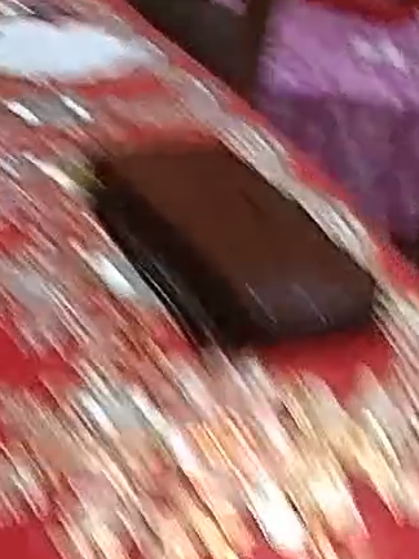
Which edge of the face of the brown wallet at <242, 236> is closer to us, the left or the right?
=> left
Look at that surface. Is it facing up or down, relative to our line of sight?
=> up
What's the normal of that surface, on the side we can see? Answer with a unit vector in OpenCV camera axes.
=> [0.14, -0.85, -0.51]
